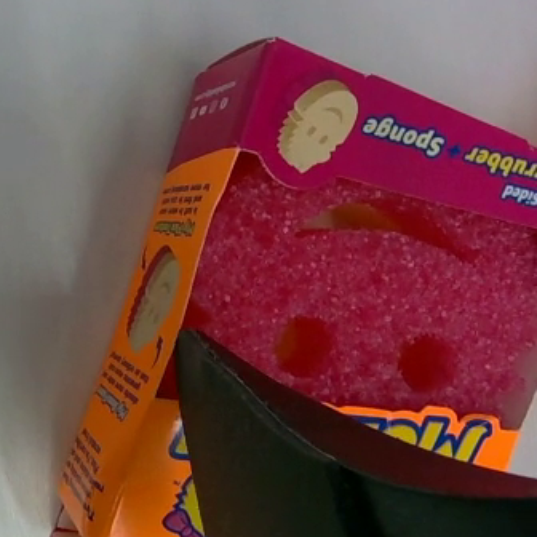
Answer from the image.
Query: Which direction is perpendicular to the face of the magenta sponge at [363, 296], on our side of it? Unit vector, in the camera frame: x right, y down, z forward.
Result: x=0.51, y=0.06, z=-0.86
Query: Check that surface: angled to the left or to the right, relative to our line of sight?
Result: Right.
